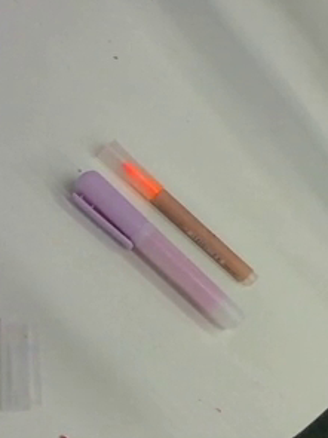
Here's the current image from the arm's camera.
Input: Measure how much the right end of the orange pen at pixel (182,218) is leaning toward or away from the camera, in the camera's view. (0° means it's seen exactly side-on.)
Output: away by 2°
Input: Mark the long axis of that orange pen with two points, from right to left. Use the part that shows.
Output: (253,281) and (104,147)
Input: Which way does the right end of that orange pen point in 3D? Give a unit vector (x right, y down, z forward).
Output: (0.72, 0.69, 0.02)
